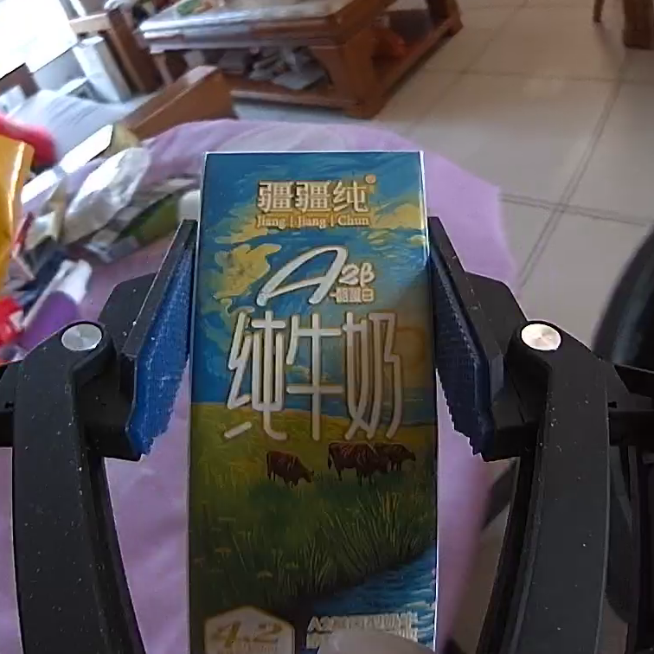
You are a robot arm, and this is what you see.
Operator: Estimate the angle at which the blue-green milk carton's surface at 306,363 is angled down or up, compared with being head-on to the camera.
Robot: 4° up
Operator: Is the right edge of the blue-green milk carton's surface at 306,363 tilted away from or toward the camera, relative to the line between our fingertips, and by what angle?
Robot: 1° toward
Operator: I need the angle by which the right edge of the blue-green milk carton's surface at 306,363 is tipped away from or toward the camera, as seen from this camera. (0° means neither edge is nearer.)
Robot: 0°
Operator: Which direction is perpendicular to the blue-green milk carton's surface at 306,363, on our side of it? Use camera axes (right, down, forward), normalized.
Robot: [0.03, -0.13, -0.99]
